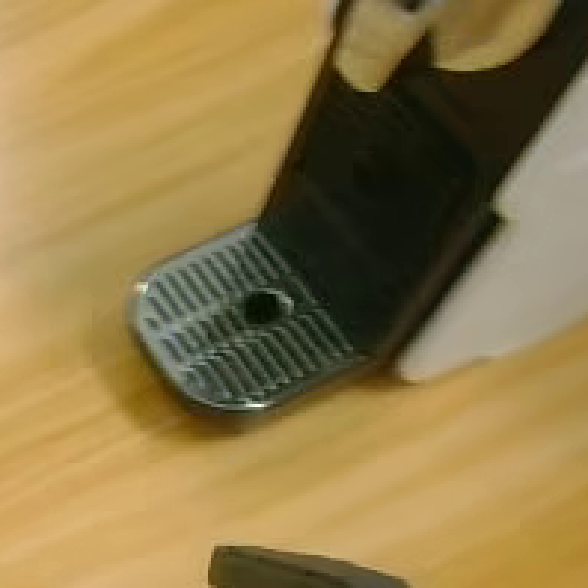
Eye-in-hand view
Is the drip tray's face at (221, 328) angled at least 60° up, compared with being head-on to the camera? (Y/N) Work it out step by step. Normal (right, down, forward): (0.29, -0.59, -0.75)
Result: N
